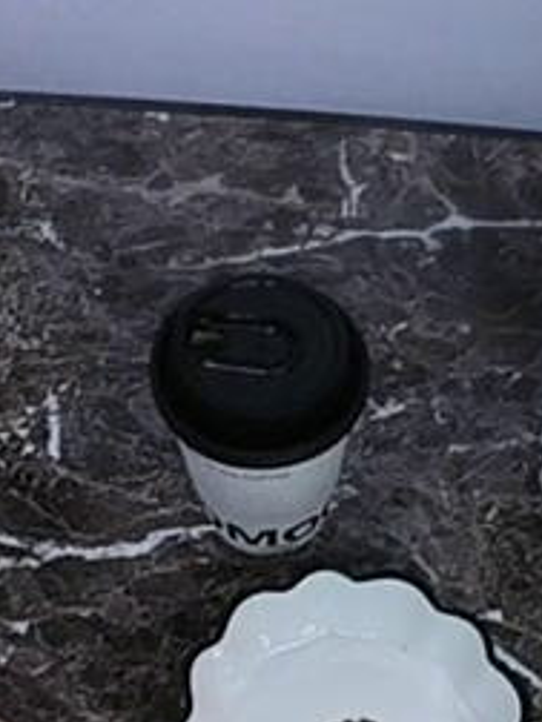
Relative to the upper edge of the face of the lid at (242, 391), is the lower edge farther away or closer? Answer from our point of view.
Closer
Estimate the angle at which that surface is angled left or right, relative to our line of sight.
Right by 1 degree
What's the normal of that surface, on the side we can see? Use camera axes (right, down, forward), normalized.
(0.04, -0.59, -0.81)
